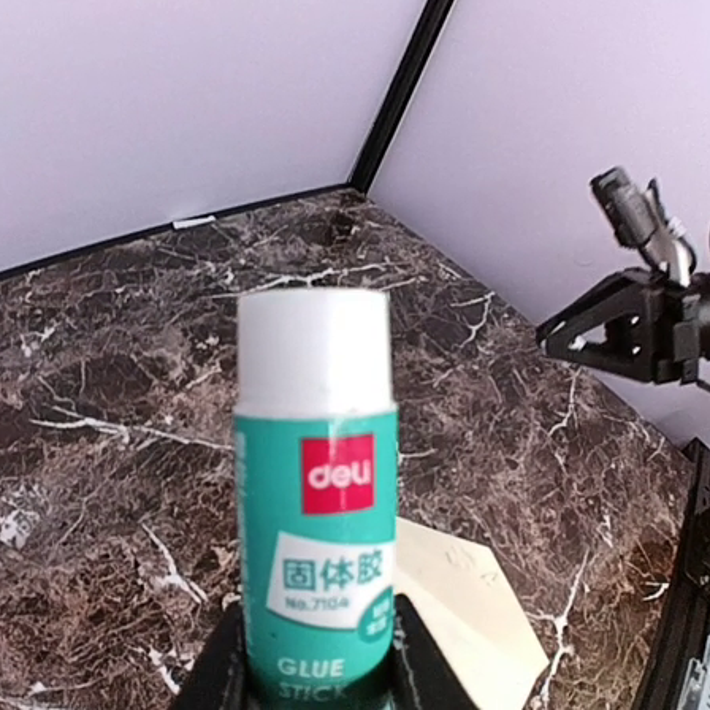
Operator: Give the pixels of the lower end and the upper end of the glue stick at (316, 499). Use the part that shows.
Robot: (307, 708) and (324, 289)
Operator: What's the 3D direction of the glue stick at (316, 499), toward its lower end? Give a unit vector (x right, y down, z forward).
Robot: x=-0.04, y=1.00, z=0.02
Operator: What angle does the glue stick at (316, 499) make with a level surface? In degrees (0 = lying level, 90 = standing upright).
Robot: 45°
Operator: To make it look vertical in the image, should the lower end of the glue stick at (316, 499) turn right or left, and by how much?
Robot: turn it right by 2°
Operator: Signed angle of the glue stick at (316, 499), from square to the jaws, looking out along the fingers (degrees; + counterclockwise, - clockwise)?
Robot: -3
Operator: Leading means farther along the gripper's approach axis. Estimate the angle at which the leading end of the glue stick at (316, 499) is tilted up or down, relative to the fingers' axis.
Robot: up by 65°
